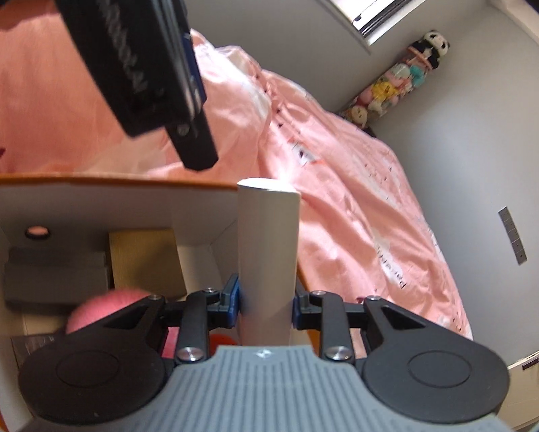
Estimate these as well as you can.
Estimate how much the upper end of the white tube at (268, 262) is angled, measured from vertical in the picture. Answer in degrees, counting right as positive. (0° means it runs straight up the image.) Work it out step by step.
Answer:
Ends: upper (270, 178); lower (265, 345)
Result: 2
